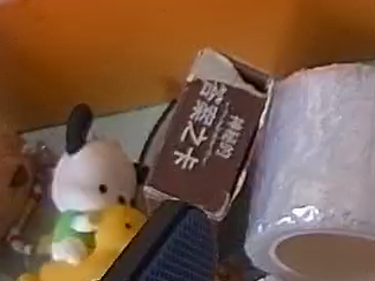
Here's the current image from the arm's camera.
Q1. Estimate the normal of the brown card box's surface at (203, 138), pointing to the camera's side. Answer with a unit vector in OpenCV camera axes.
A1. x=-0.07, y=-0.29, z=-0.96

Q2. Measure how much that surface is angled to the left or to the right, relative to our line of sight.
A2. left by 3 degrees

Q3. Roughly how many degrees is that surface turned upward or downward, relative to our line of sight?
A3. up by 17 degrees

